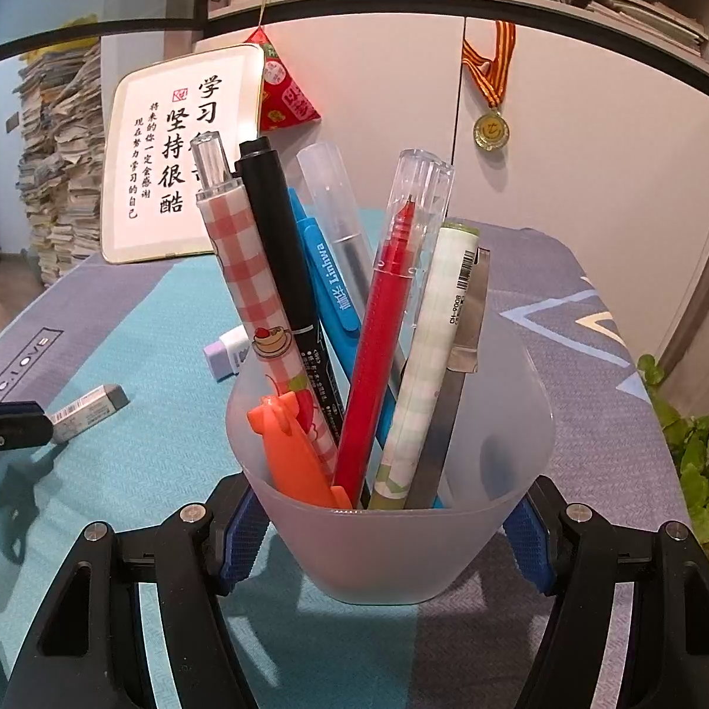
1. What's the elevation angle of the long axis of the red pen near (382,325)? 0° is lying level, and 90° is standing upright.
60°
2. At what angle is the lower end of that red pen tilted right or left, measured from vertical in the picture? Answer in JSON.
{"direction": "left", "degrees": 13}
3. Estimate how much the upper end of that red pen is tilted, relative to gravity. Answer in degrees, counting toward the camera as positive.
-29
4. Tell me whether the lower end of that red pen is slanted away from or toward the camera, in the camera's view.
away
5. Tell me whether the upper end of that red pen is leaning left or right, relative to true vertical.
right
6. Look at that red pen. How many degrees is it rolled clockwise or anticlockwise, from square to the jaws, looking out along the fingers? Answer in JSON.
{"direction": "clockwise", "degrees": 13}
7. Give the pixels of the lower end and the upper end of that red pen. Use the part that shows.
(343,501) and (422,150)
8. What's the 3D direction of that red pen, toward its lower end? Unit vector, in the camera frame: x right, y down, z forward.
(-0.20, 0.95, 0.22)
